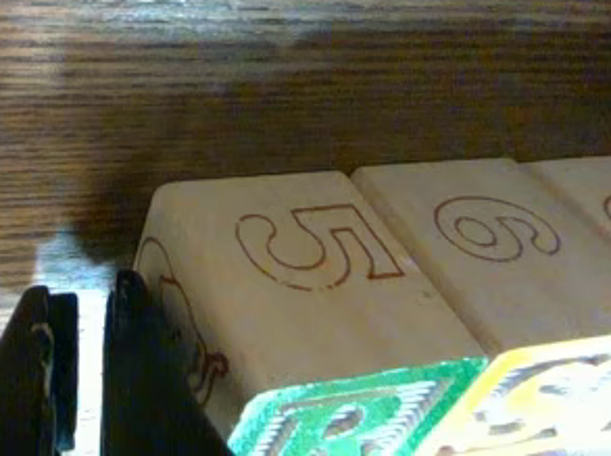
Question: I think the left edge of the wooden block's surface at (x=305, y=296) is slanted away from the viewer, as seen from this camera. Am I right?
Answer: No

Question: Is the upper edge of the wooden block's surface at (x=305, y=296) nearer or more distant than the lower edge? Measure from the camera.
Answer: More distant

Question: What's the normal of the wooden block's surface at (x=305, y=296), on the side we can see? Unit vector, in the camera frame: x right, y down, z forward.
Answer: x=0.28, y=-0.69, z=-0.67

